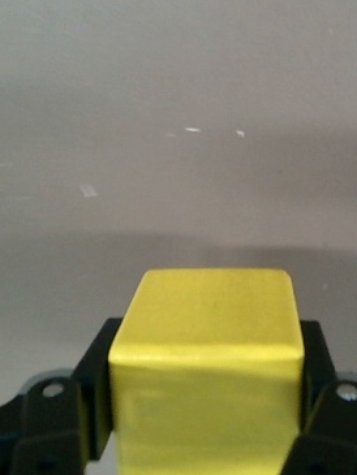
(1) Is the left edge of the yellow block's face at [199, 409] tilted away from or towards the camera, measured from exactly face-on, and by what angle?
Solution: 3° away from the camera
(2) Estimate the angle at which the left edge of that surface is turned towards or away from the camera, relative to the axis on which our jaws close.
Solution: 1° towards the camera
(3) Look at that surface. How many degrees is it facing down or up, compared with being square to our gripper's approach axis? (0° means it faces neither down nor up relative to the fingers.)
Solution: 7° down
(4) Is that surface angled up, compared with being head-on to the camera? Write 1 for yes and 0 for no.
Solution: 0
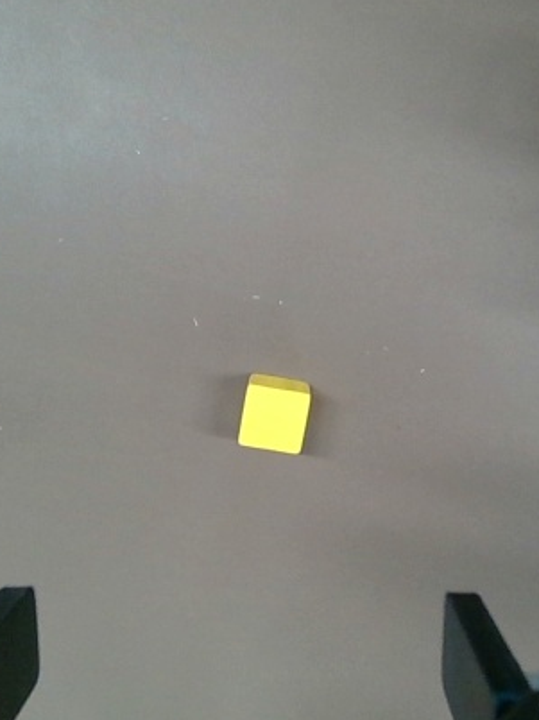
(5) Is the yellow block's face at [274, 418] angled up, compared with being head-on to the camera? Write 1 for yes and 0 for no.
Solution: 0
